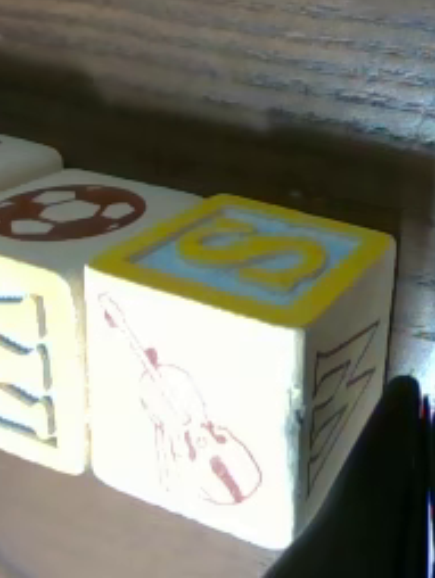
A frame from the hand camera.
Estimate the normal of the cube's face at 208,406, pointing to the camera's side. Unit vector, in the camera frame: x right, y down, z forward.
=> x=-0.54, y=0.38, z=-0.75
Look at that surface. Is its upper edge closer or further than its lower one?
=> closer
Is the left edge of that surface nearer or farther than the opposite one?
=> farther
